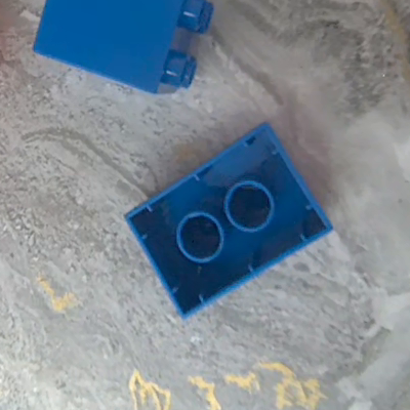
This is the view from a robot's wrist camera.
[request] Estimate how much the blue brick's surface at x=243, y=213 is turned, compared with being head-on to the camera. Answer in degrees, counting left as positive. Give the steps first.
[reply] Normal (right, down, forward): [-0.21, 0.12, -0.97]
Result: 9
